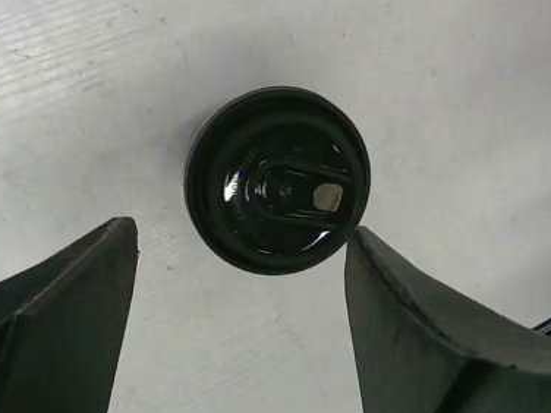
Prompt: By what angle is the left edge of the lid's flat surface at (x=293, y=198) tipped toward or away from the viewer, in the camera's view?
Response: 18 deg toward the viewer

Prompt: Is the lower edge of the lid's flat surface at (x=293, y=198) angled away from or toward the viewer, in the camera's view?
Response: away from the viewer

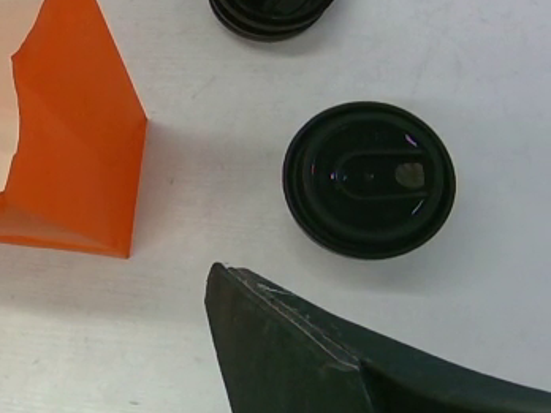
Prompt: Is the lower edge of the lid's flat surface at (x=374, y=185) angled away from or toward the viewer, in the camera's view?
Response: toward the viewer

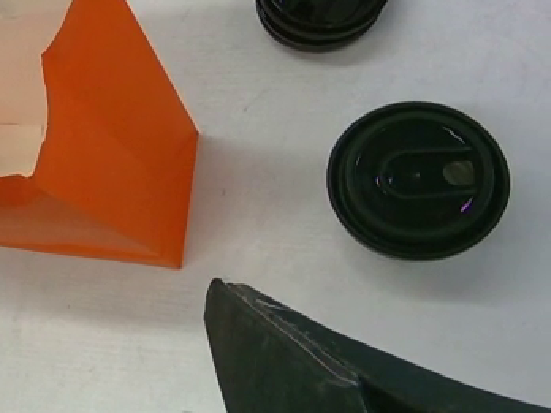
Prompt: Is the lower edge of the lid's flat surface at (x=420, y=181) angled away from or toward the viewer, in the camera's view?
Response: toward the viewer

